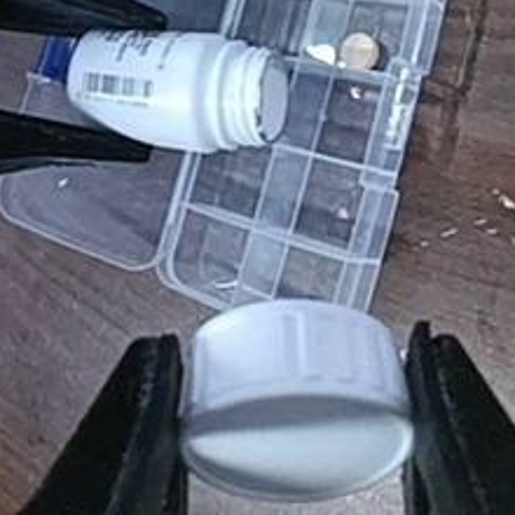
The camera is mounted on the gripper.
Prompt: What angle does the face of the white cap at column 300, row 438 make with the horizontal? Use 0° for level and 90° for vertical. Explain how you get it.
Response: Normal (right, down, forward): [0.00, 0.67, -0.74]
Up: [-0.57, -0.05, -0.82]
Result: 55°

